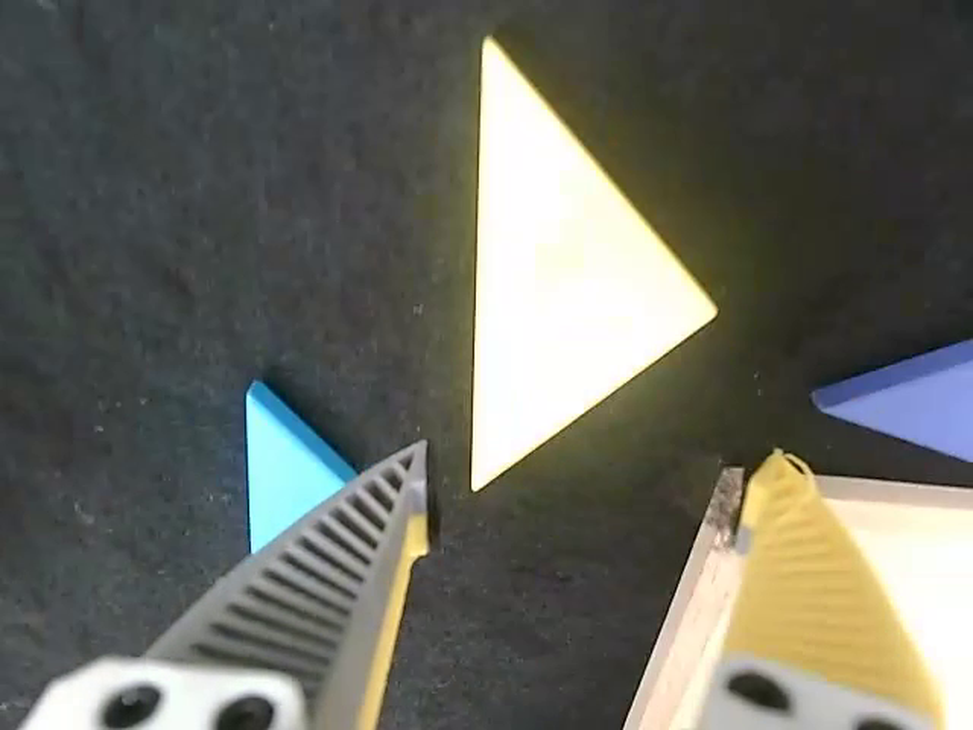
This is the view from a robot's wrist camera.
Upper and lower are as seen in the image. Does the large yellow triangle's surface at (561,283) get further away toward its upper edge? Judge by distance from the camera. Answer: No.
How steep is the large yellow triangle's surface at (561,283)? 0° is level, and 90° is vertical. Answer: 1 degree.
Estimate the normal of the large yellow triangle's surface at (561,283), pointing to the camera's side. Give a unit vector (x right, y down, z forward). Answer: [0.00, 0.51, -0.86]
